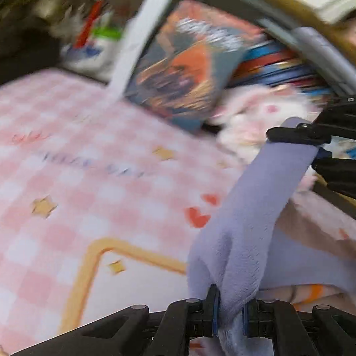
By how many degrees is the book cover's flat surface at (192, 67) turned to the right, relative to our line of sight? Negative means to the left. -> -12
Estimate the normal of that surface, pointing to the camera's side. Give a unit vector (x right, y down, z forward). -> [-0.25, 0.20, -0.95]
